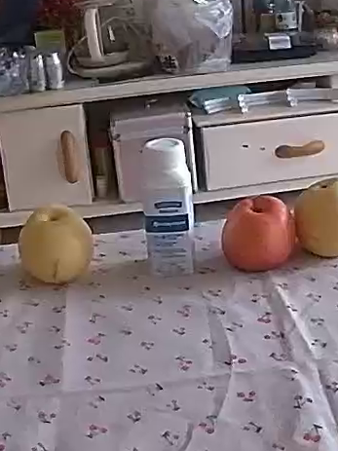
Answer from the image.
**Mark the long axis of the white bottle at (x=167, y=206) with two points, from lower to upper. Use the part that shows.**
(x=171, y=275) and (x=163, y=137)

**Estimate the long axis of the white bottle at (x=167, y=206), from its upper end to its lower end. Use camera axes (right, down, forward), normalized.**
(0.05, 0.94, 0.32)

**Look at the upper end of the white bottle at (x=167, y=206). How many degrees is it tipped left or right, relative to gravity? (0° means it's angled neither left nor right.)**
right by 3 deg

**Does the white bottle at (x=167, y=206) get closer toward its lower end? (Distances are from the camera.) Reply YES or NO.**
NO

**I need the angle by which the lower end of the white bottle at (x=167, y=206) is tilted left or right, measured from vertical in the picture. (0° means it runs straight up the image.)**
right by 3 deg

